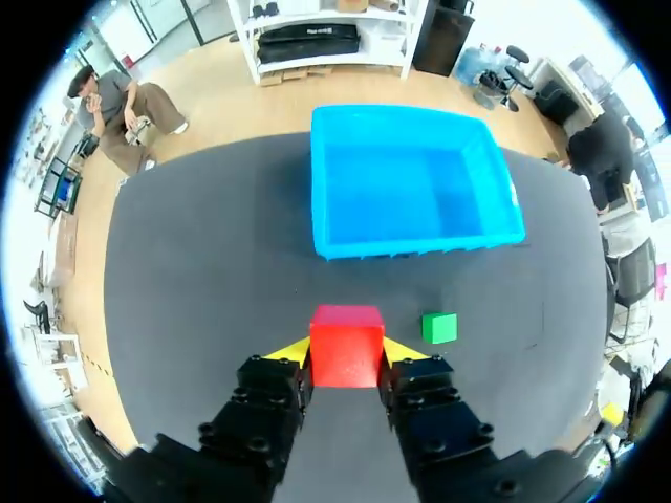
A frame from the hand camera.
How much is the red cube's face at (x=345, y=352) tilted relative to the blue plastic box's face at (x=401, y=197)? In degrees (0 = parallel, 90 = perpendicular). 10°.
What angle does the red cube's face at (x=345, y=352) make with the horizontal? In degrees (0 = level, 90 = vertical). 11°.
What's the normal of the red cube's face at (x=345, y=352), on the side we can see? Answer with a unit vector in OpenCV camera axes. (-0.08, -0.02, -1.00)
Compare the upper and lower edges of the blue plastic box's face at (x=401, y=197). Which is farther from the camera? Upper.
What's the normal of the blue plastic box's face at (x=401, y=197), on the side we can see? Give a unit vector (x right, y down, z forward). (-0.01, -0.17, -0.99)
